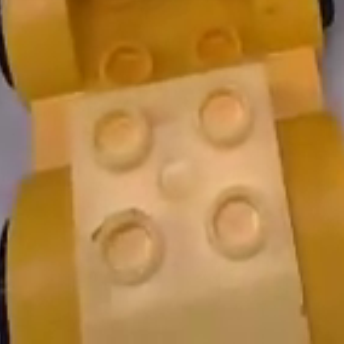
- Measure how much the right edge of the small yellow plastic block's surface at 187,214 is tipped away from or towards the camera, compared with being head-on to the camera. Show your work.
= Normal (right, down, forward): [-0.08, -0.16, -0.98]
Result: 4° towards
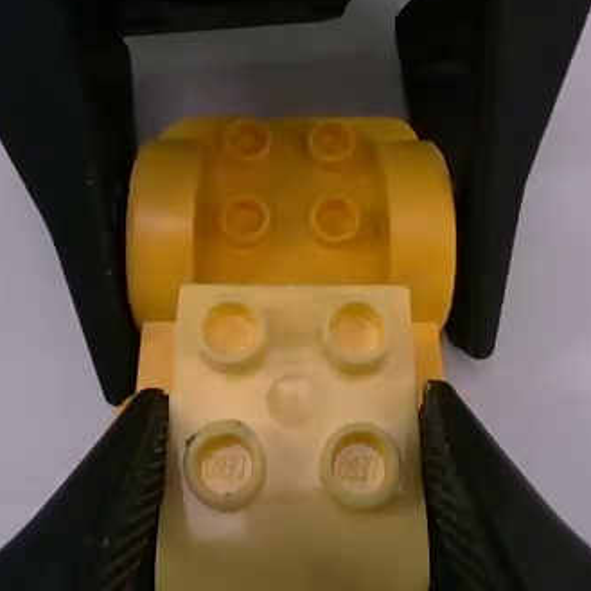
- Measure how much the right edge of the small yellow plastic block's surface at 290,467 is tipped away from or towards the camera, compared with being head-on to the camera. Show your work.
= Normal (right, down, forward): [0.00, -0.32, -0.95]
Result: 0°
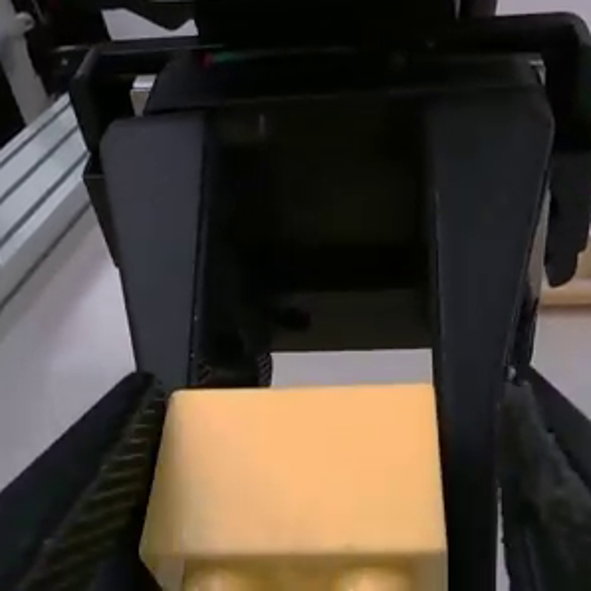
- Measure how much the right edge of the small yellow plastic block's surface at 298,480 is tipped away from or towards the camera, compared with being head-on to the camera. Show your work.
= Normal (right, down, forward): [-0.13, -0.50, -0.86]
Result: 8° towards
